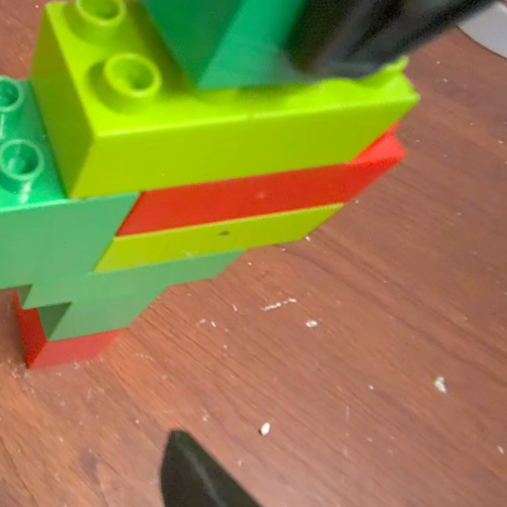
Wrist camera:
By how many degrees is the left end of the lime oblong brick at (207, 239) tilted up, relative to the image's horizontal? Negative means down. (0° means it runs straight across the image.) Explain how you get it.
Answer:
Ends: left (94, 258); right (345, 216)
Result: -9
